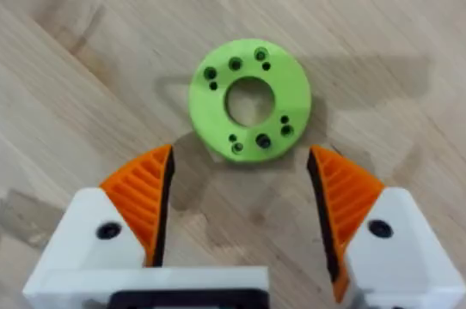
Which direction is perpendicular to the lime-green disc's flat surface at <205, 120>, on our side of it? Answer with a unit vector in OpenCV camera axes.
x=-0.05, y=0.18, z=-0.98
